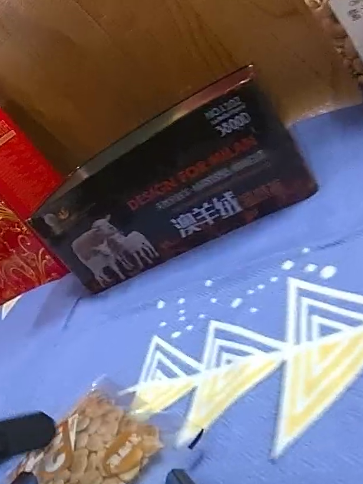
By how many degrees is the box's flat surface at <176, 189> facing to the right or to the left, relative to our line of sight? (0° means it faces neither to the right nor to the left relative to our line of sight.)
11° to the left.
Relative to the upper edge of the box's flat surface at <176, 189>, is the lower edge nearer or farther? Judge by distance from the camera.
Farther.
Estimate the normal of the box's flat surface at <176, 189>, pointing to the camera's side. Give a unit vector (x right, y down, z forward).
(-0.17, 0.46, -0.87)
